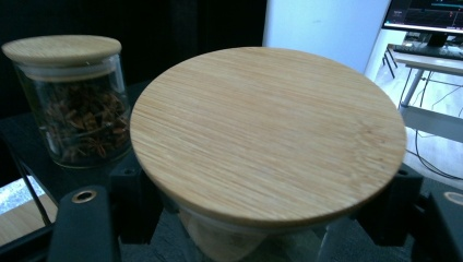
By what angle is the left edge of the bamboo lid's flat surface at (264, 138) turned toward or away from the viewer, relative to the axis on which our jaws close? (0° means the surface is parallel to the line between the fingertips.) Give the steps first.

Normal (right, down, forward): [-0.01, -0.70, -0.71]
Line between the fingertips: [1.00, 0.01, 0.01]
Result: 1 deg away

